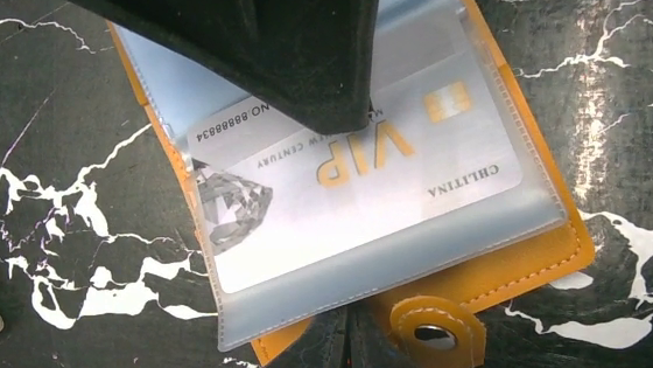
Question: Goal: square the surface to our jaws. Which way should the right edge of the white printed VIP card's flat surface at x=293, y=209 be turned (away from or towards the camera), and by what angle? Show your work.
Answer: Normal (right, down, forward): x=-0.39, y=-0.15, z=-0.91
Line between the fingertips: x=1.00, y=0.00, z=-0.05
Result: Turn it away from the camera by 20 degrees.

